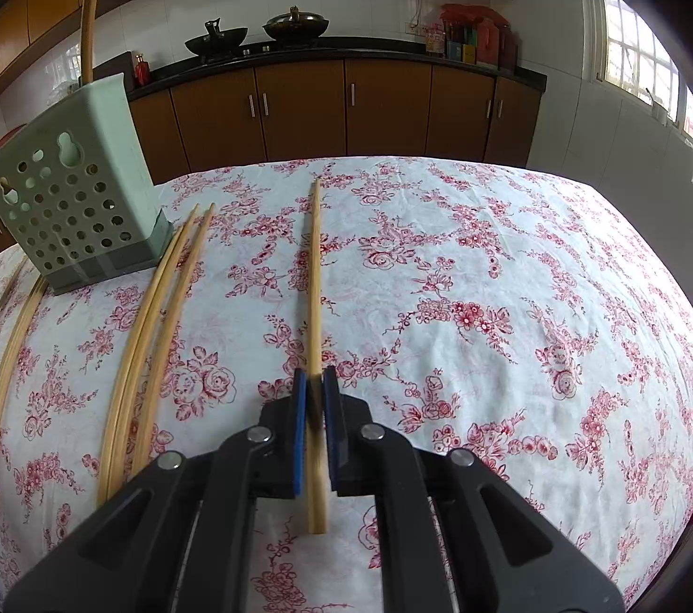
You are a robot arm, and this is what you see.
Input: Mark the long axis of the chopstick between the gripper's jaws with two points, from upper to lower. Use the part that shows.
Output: (314, 178) and (316, 534)
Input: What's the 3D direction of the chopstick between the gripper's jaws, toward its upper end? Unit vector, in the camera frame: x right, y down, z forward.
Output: x=-0.07, y=-0.77, z=0.64
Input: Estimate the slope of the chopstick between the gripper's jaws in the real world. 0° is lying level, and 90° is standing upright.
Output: 0°
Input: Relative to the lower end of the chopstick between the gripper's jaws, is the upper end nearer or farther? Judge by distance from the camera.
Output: Farther
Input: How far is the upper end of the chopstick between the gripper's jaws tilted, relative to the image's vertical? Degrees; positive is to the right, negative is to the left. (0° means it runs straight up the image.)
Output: 0
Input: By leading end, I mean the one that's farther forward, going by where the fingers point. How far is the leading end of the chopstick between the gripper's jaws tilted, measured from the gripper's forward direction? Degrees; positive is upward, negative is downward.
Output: 36
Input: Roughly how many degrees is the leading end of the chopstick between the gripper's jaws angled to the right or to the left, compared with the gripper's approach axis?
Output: 0°
